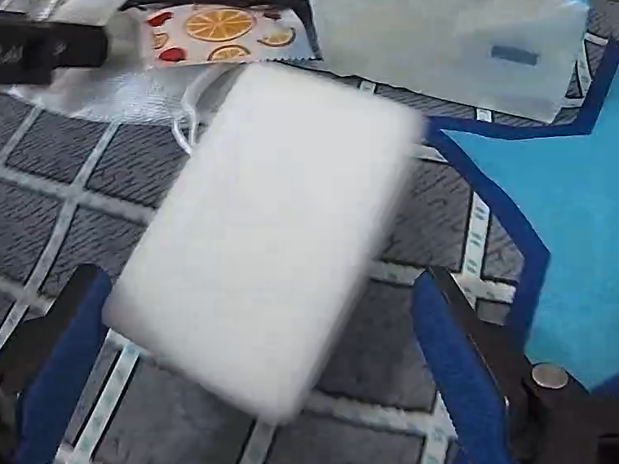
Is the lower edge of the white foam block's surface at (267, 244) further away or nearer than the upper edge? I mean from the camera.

nearer

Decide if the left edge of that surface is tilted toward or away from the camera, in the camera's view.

away from the camera

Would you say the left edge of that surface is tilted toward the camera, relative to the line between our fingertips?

no

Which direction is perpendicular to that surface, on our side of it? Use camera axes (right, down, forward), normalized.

[-0.07, -0.33, -0.94]

